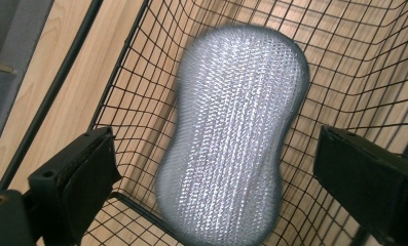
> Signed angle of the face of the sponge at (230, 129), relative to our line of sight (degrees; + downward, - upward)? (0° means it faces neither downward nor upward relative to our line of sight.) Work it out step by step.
Normal (right, down, forward): (-0.17, -0.06, -0.98)
Result: -2
